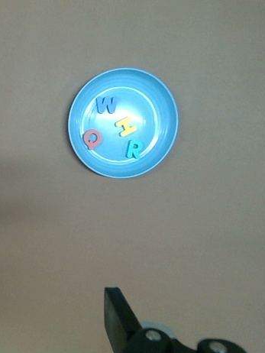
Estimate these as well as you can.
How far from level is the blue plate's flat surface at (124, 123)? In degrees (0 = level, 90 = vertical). 1 deg
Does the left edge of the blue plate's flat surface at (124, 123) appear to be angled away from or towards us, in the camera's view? towards
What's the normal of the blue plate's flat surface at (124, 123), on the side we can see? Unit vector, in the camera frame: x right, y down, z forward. (0.24, 0.14, -0.96)
